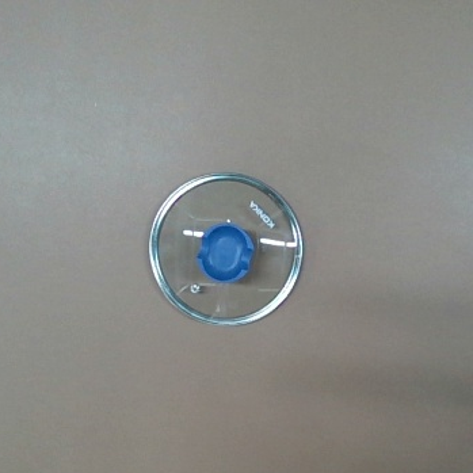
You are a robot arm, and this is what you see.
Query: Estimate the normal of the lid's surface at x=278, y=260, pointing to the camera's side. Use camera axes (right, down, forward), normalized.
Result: x=-0.02, y=0.03, z=-1.00
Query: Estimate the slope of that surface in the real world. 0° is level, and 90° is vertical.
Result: 0°
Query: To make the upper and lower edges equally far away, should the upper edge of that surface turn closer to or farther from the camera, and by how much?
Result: turn it 4° farther from the camera
